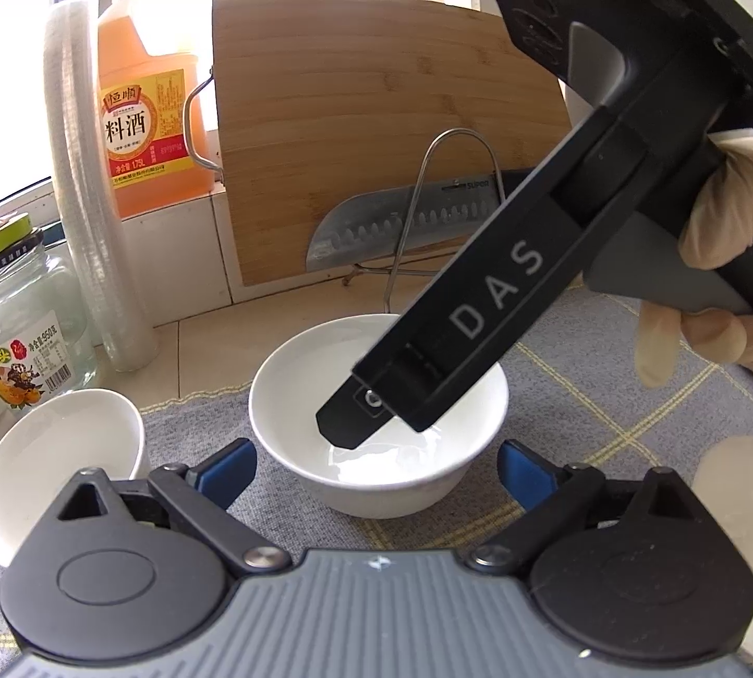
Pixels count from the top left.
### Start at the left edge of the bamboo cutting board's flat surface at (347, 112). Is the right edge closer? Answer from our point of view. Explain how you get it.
Normal (right, down, forward): (0.35, 0.12, -0.93)
Result: no

